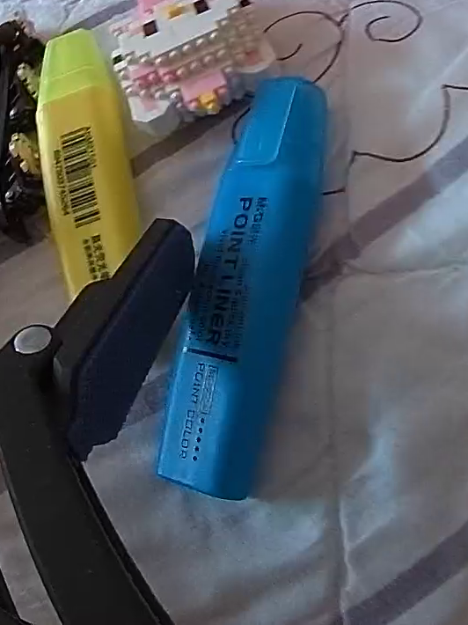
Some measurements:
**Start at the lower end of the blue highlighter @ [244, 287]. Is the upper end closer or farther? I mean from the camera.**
Farther

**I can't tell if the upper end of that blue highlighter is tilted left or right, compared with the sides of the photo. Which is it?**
Right

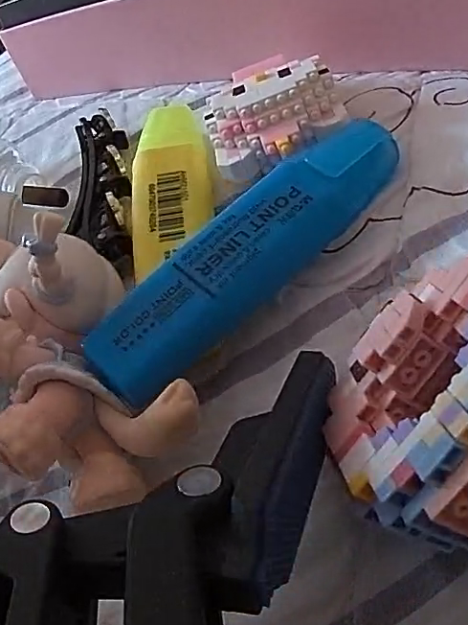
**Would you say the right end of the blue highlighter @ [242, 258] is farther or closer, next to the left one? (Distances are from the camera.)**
Farther

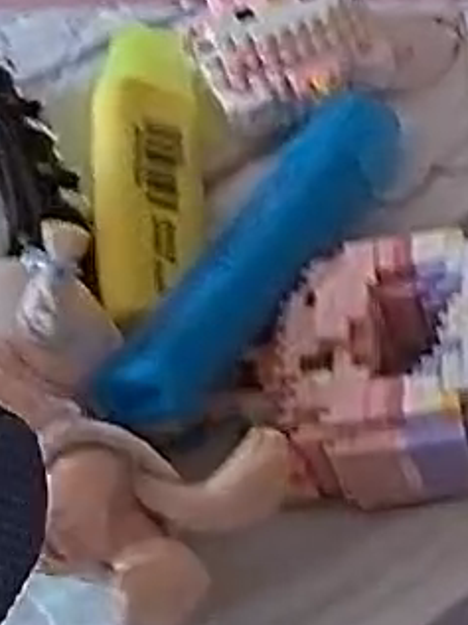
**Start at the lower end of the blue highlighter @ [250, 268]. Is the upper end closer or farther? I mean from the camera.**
Farther

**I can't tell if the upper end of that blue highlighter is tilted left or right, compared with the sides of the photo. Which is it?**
Right

